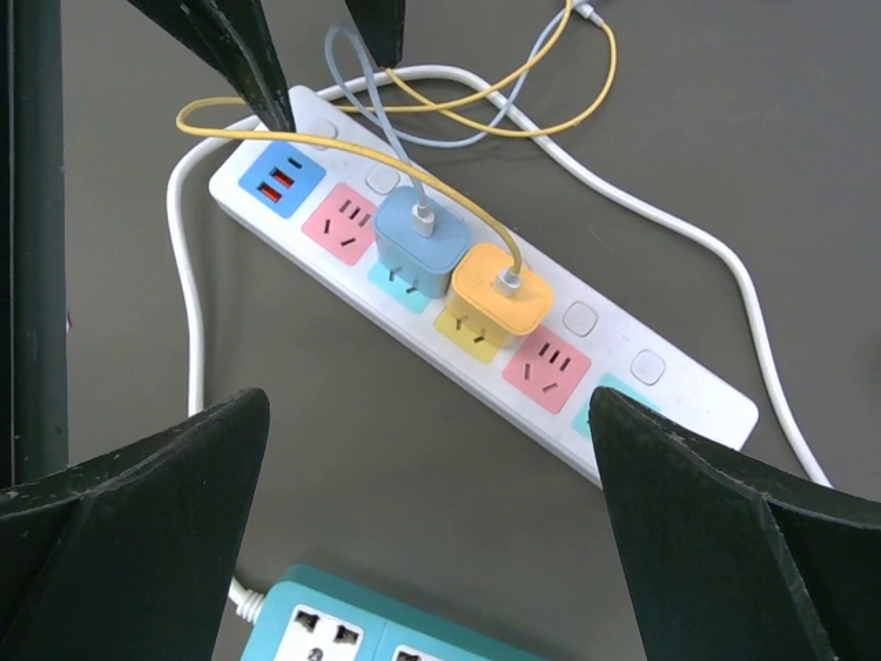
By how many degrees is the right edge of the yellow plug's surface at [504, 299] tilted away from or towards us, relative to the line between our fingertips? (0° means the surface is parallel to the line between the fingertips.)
2° away
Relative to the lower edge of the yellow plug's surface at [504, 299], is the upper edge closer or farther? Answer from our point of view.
farther
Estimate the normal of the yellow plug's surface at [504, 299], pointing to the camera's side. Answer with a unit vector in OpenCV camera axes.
[0.05, -0.20, -0.98]
